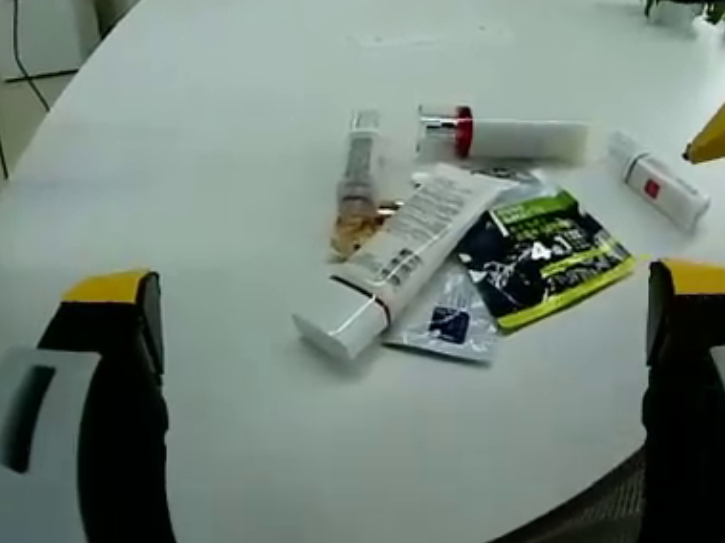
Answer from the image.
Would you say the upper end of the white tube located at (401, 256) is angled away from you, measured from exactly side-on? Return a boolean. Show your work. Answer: Ends: upper (480, 160); lower (316, 346)
Axis, lower to upper (right, down, forward): x=0.58, y=-0.62, z=0.52
Result: True
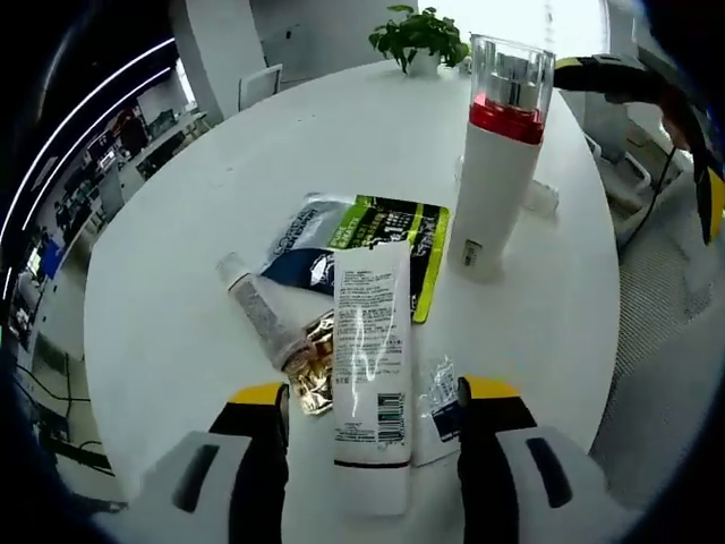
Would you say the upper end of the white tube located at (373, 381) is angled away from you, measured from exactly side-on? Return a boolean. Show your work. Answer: Ends: upper (373, 241); lower (372, 515)
Axis, lower to upper (right, down, forward): x=0.02, y=-0.79, z=0.61
Result: True
